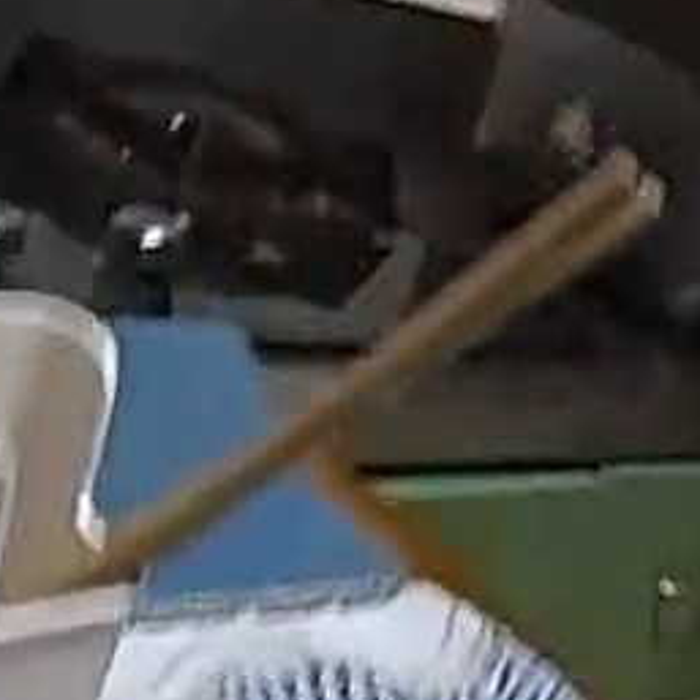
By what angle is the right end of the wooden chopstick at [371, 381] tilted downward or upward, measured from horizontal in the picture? 36 degrees upward
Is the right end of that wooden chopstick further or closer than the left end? Closer
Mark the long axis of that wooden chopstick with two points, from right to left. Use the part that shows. [655, 176] and [81, 586]
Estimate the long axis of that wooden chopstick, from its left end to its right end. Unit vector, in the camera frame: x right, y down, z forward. x=0.80, y=-0.58, z=-0.15
